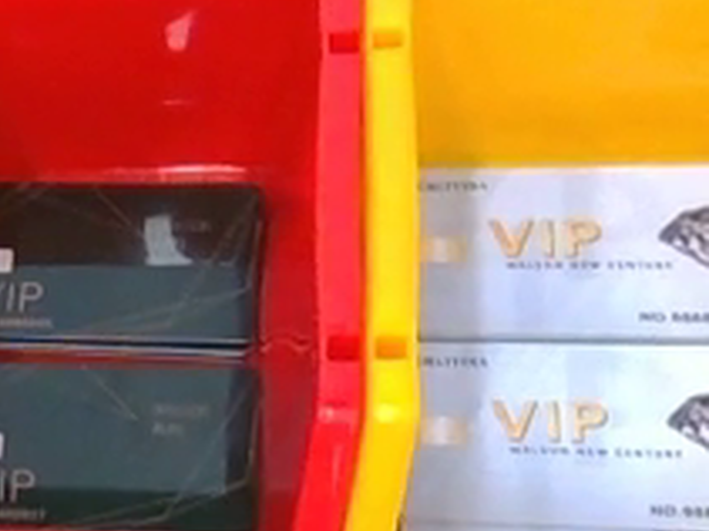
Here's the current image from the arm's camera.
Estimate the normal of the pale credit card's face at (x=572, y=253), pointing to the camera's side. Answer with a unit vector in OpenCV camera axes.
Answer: (0.18, -0.53, -0.83)
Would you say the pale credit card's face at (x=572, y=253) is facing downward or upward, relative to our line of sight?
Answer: Up
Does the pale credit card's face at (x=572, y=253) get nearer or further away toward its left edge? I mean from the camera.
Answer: Nearer
